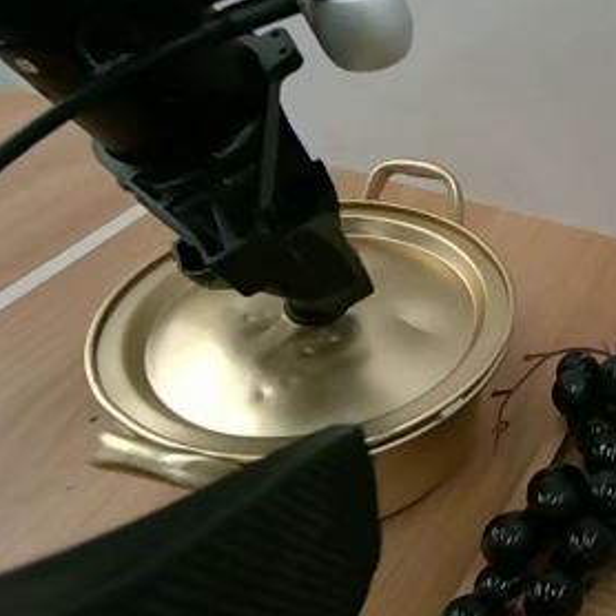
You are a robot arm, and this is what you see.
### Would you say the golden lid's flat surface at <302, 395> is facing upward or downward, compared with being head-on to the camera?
up

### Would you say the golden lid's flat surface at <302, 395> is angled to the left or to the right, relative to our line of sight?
left

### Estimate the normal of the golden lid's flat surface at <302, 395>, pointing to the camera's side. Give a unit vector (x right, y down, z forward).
(-0.13, -0.77, -0.62)

